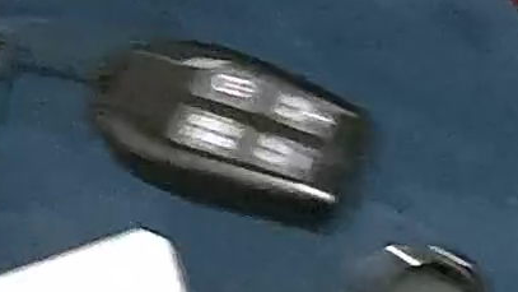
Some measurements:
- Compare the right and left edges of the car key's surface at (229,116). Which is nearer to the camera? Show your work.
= Normal (right, down, forward): (-0.10, -0.45, -0.89)
Result: right
